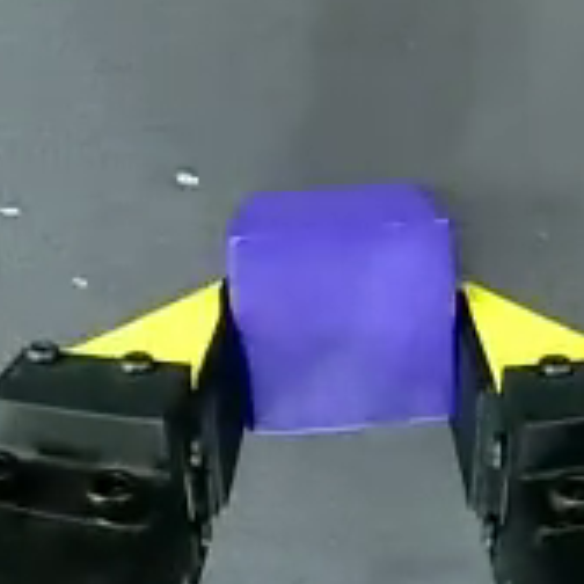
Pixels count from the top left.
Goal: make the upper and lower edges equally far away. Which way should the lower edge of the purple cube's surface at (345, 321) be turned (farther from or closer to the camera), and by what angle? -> Turn it 22 degrees closer to the camera.
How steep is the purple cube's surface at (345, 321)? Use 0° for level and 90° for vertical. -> 1 degree.
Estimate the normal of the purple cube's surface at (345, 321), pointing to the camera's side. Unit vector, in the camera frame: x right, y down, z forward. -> x=0.01, y=0.34, z=-0.94
